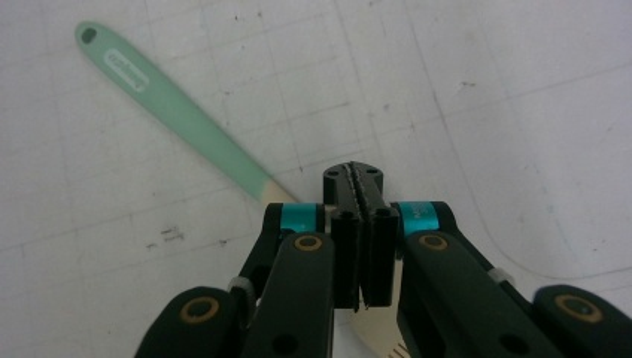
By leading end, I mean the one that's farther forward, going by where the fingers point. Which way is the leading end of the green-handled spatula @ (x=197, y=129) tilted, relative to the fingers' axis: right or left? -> left
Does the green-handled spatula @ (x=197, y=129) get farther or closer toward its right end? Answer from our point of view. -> closer
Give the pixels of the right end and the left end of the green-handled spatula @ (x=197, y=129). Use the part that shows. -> (x=287, y=209) and (x=80, y=24)
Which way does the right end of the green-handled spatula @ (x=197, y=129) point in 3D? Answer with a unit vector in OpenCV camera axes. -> (0.75, 0.65, -0.13)
